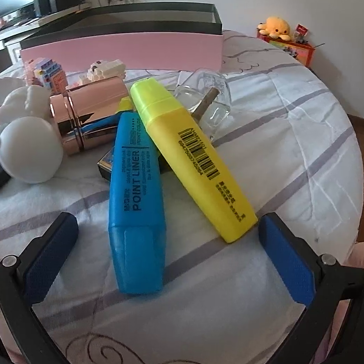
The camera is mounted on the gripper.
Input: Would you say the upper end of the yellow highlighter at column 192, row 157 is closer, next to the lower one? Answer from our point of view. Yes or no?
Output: No.
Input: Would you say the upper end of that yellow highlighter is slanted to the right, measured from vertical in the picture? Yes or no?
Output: No.
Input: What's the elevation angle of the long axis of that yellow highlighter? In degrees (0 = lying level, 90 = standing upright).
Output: 20°.
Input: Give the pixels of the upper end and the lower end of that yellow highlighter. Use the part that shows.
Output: column 138, row 80 and column 242, row 235
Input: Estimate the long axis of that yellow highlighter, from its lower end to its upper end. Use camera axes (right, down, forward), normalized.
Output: [-0.53, -0.83, 0.18]
